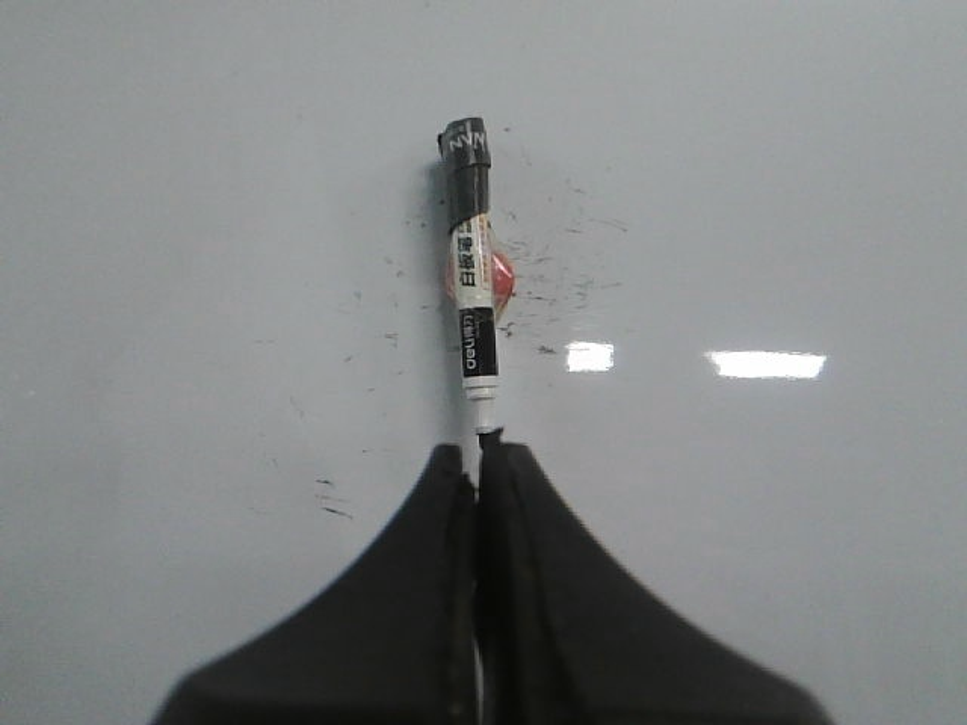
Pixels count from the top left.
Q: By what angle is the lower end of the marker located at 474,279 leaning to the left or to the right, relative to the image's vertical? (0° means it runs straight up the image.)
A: 3 degrees right
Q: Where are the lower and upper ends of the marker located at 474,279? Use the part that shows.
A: 482,434 and 466,118
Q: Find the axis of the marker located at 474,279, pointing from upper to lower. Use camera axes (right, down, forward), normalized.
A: x=0.05, y=1.00, z=0.00
